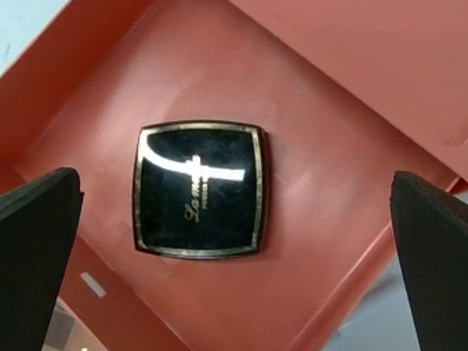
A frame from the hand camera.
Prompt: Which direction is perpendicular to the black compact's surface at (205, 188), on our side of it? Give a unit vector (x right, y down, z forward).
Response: x=-0.19, y=-0.07, z=-0.98

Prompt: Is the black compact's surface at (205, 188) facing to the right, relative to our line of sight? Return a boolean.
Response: false

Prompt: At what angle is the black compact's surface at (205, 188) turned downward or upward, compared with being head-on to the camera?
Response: 3 degrees up

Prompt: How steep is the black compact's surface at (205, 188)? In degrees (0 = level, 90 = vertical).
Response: 5 degrees

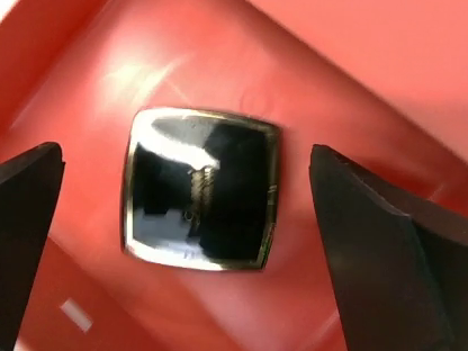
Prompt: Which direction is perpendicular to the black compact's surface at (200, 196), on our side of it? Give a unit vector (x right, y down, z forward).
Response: x=-0.03, y=0.11, z=-0.99

